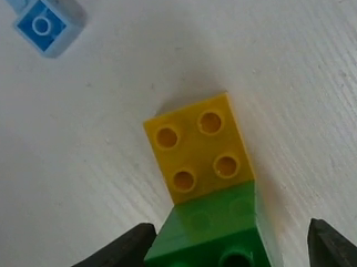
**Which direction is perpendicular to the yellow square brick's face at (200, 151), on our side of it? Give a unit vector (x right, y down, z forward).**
[-0.17, 0.07, -0.98]

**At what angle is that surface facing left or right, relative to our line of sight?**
left by 7 degrees

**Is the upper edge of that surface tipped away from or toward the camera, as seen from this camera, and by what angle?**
toward by 7 degrees

